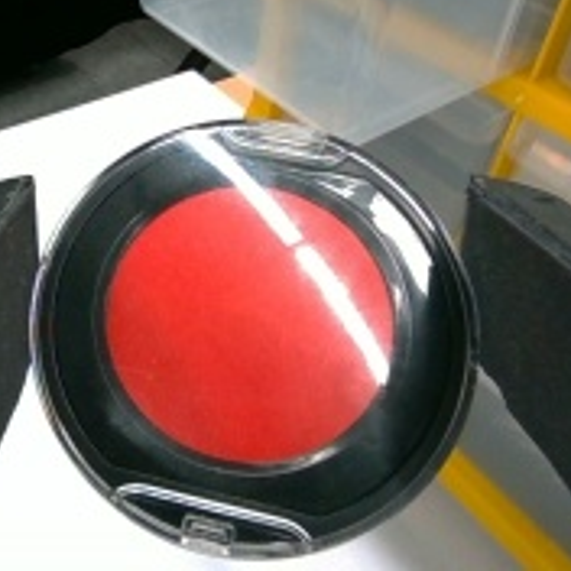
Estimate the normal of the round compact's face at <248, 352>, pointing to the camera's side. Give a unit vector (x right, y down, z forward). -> (0.03, -0.25, -0.97)
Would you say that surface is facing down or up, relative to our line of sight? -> Up.
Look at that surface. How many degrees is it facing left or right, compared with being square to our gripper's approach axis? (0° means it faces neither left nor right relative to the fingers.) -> 8° left.
